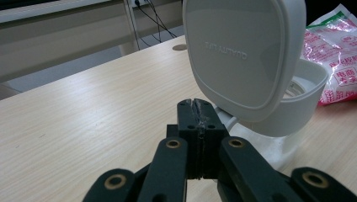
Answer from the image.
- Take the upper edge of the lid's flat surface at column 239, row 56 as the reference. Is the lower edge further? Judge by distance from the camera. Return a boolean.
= true
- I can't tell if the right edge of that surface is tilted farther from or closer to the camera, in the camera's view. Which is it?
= closer
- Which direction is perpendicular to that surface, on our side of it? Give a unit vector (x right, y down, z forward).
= [-0.80, 0.45, -0.39]
